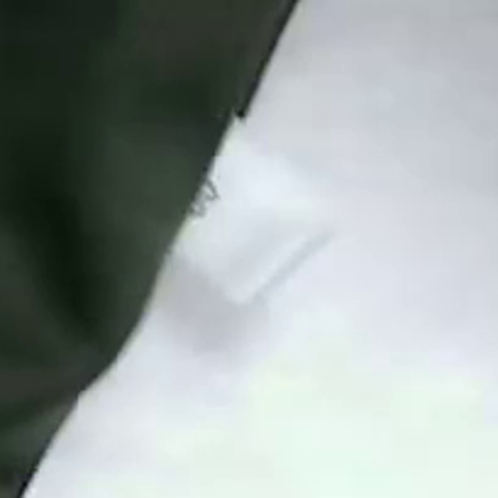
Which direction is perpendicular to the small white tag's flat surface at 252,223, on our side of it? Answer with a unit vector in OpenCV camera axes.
[0.30, 0.27, -0.92]

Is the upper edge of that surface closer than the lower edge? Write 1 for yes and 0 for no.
1

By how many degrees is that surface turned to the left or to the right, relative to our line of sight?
right by 18°

